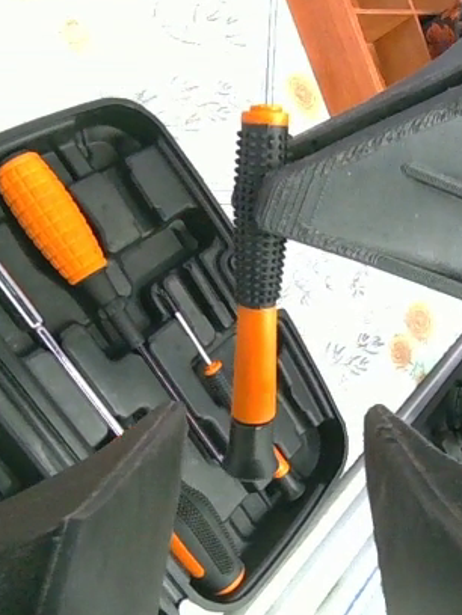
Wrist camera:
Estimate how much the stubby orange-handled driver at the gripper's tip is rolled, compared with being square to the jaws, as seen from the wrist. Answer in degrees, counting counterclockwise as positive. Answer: -1
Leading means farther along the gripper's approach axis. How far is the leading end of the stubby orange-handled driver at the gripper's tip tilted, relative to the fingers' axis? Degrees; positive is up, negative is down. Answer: 60
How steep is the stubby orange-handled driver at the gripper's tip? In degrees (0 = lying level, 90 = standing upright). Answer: 24 deg.
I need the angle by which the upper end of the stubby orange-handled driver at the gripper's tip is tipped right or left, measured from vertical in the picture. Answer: 0 deg.
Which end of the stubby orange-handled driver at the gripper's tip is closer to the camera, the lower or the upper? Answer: The upper end.
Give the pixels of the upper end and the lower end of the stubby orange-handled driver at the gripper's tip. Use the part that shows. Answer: x=255, y=104 and x=256, y=480
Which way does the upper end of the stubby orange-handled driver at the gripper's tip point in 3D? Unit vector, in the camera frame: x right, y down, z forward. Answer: x=-0.02, y=-0.96, z=-0.30
